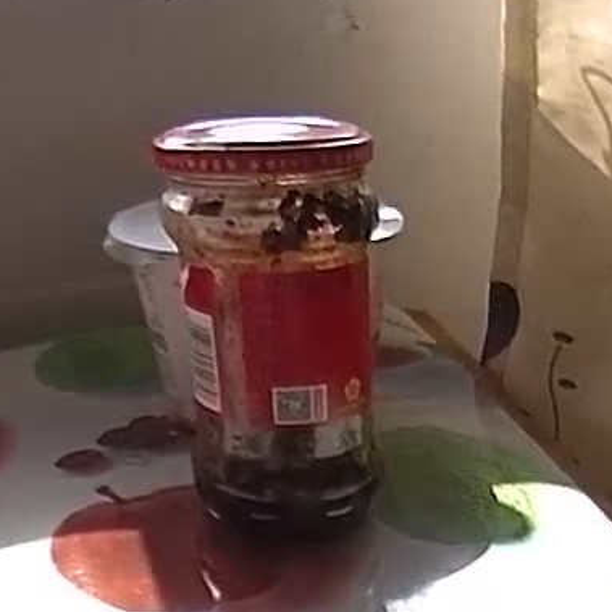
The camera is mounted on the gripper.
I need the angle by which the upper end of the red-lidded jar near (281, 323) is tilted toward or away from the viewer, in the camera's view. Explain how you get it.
Ends: upper (276, 116); lower (278, 533)
Axis, lower to upper (right, down, forward): [0.03, -0.96, -0.29]
Result: 19 degrees toward
